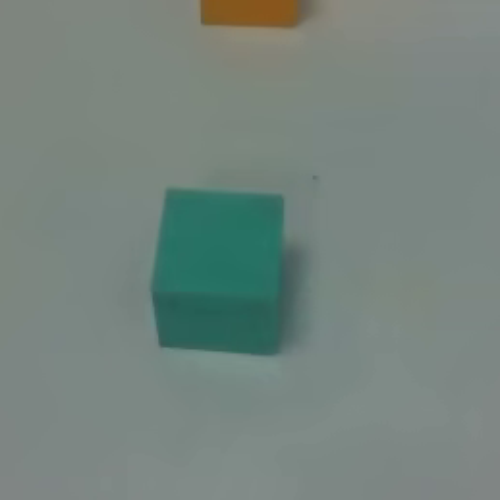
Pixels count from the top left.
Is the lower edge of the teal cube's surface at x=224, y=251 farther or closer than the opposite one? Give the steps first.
Normal (right, down, forward): (-0.02, -0.52, -0.85)
Result: closer
